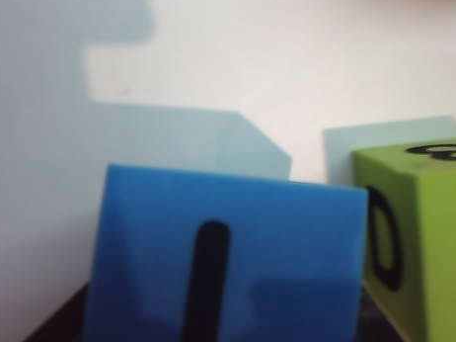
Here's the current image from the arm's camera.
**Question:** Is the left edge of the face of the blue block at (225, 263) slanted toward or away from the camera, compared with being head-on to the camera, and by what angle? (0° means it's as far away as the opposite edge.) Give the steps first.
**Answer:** Normal (right, down, forward): x=-0.08, y=-0.04, z=-1.00
Result: 5° away.

